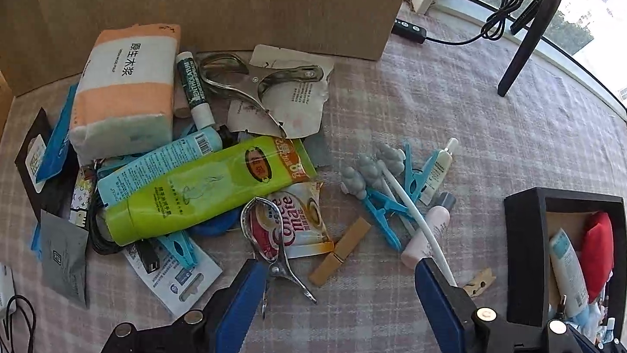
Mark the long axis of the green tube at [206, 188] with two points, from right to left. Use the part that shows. [308, 148] and [110, 234]
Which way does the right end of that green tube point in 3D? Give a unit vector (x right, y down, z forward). (0.80, -0.35, 0.48)
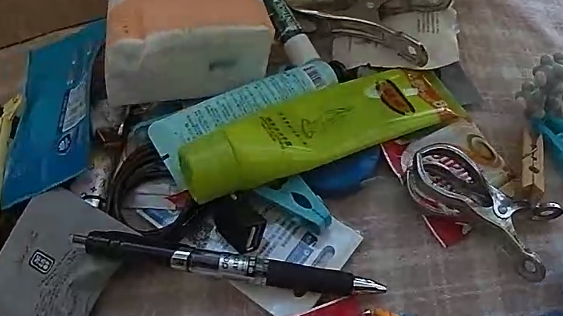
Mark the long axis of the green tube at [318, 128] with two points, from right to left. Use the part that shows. [457, 85] and [184, 181]
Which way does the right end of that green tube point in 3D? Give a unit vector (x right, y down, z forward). (0.83, -0.32, 0.45)
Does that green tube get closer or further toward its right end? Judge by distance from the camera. Further.
